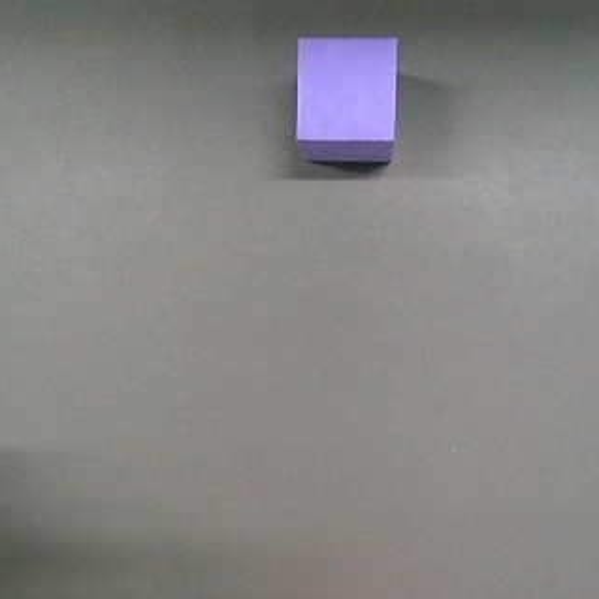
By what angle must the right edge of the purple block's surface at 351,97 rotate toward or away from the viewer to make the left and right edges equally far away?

turn it 2° away from the viewer

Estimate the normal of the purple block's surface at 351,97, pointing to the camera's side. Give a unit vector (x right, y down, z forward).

[-0.10, -0.01, -0.99]

